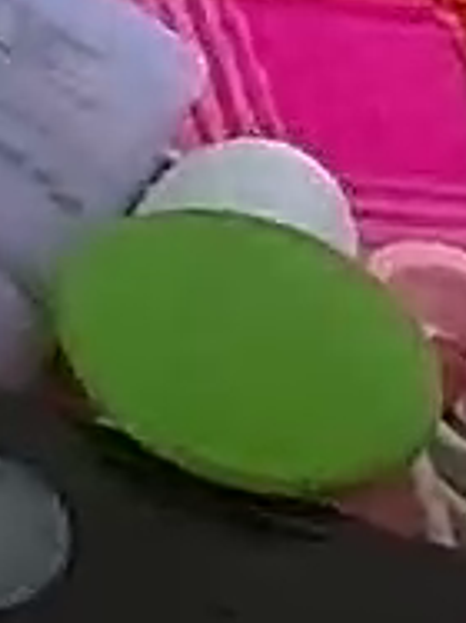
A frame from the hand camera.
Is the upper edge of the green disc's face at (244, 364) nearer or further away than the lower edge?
further away
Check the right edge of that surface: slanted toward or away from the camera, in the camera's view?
away from the camera
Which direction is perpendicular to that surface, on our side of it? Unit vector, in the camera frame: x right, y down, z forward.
x=0.29, y=-0.71, z=-0.65
